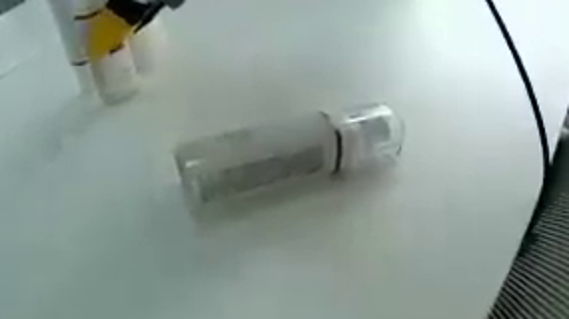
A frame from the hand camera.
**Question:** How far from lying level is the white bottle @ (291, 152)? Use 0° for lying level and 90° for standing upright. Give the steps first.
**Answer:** Ends: right (403, 132); left (180, 178)
Axis, left to right (right, down, forward): [0.95, -0.21, 0.25]
Up: [-0.04, -0.79, -0.61]
Result: 1 deg

